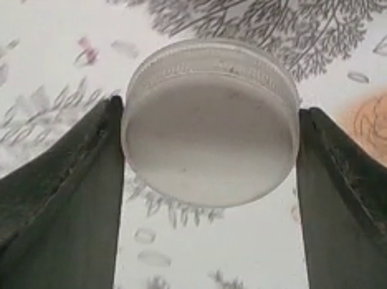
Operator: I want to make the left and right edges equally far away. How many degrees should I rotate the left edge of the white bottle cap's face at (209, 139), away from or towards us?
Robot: turn it towards us by 2 degrees
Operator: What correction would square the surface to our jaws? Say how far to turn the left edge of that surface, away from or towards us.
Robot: turn it towards us by 1 degree
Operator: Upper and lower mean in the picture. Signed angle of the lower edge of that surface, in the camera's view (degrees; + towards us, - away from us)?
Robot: -37
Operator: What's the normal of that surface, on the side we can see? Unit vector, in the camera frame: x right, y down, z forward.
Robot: x=-0.05, y=0.61, z=-0.79
